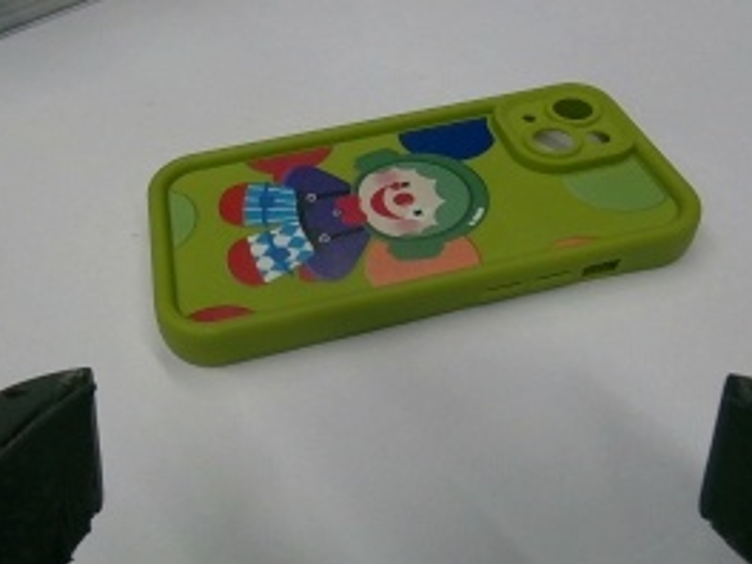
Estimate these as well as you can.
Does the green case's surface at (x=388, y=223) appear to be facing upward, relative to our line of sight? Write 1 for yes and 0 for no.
1
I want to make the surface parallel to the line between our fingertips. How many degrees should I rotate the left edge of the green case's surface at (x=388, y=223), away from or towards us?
Turn it towards us by 4°.
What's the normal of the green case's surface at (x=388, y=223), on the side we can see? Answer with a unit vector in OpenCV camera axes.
[-0.02, -0.67, -0.75]
